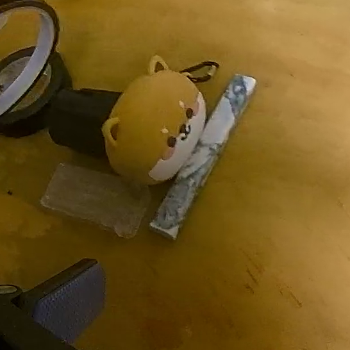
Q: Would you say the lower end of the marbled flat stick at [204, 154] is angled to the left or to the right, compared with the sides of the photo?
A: Left.
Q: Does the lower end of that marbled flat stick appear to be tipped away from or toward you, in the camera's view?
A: Toward.
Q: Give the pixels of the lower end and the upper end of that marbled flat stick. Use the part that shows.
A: [162, 234] and [248, 75]
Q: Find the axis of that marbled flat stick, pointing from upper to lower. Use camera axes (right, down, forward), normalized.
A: x=-0.46, y=0.82, z=-0.35
